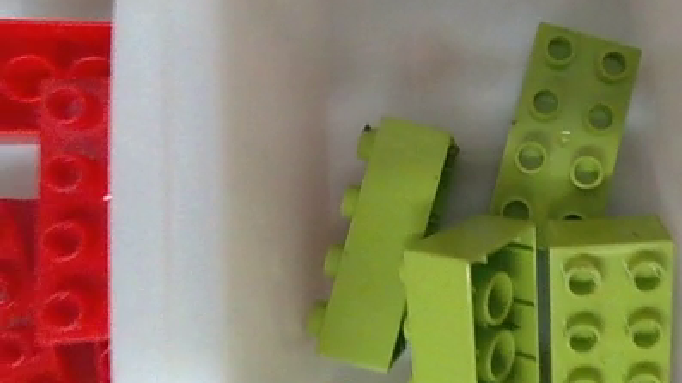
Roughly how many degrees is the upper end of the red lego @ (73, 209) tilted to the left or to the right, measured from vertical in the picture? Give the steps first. Ends: upper (77, 77); lower (70, 344)
Result: 1 deg to the right
